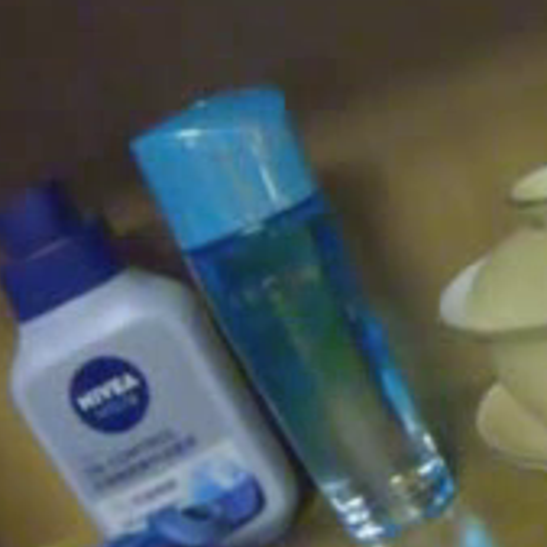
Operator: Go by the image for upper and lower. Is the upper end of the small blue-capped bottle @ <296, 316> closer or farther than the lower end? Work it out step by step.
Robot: Ends: upper <204, 99>; lower <408, 527>
Axis, lower to upper (right, down, forward): (-0.39, -0.88, -0.28)
Result: closer
